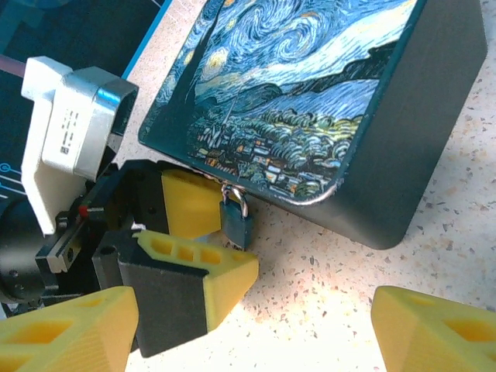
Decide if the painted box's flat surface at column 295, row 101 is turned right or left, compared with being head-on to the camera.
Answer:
Left.
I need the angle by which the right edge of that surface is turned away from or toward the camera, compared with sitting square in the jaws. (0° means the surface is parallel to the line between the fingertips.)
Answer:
Toward by 40 degrees.
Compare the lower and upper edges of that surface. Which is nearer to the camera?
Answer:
Lower.
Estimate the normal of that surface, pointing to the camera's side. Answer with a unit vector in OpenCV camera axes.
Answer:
x=-0.66, y=-0.34, z=-0.67
